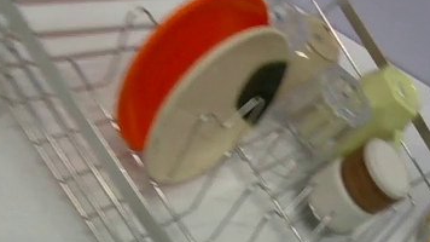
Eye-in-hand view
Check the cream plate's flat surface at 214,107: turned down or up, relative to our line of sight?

Down.

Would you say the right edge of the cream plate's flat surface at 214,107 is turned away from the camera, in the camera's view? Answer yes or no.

Yes.

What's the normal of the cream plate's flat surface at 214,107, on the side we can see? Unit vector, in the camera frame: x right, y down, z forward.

(0.70, 0.62, -0.36)

